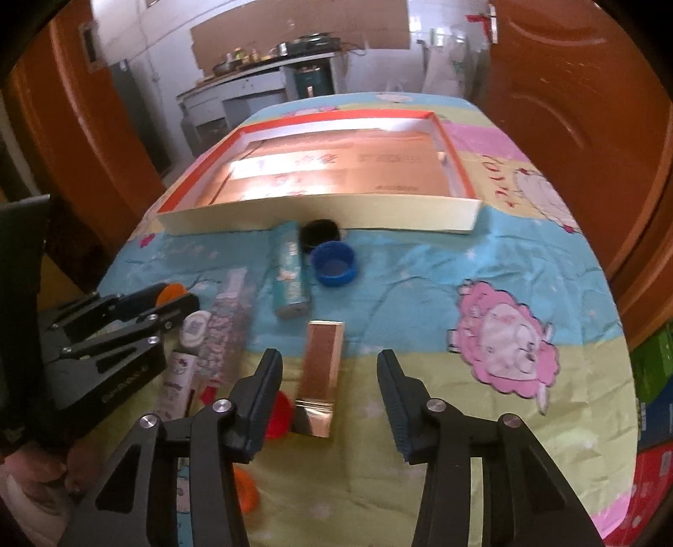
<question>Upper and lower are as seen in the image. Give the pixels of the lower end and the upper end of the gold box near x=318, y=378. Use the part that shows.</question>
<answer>x=309, y=436 and x=328, y=320</answer>
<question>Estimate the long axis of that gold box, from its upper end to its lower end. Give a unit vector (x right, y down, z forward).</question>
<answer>(-0.13, 0.79, -0.60)</answer>
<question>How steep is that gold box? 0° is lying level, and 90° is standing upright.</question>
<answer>1 degree</answer>
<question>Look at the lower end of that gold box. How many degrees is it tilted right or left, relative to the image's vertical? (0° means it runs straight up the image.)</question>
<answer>Left by 10 degrees</answer>
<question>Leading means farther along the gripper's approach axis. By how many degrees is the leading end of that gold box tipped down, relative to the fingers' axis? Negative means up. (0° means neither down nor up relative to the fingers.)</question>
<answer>-42</answer>
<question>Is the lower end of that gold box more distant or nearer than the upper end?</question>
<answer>Nearer</answer>
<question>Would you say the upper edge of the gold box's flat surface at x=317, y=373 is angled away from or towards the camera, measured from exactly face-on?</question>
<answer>Away</answer>
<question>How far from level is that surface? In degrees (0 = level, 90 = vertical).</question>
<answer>2 degrees</answer>
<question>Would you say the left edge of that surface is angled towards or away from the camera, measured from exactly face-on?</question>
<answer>Away</answer>
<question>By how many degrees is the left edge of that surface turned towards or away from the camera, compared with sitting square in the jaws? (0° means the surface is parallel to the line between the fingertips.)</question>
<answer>Away by 6 degrees</answer>
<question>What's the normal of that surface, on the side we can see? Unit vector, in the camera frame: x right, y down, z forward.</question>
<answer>(-0.08, -0.61, -0.78)</answer>
